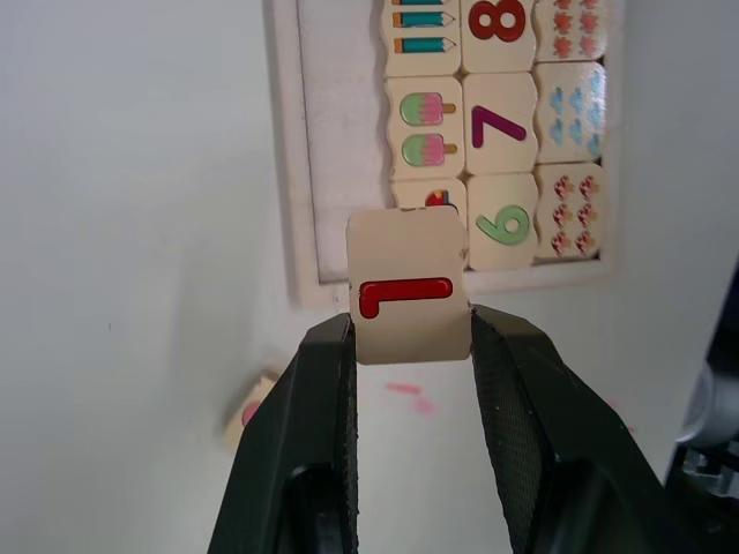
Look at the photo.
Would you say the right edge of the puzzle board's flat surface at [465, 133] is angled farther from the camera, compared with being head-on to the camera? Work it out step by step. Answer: Normal (right, down, forward): x=0.13, y=0.19, z=-0.97
Result: yes
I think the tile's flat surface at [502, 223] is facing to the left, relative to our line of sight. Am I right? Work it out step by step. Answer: Normal (right, down, forward): x=0.16, y=0.18, z=-0.97
Result: no
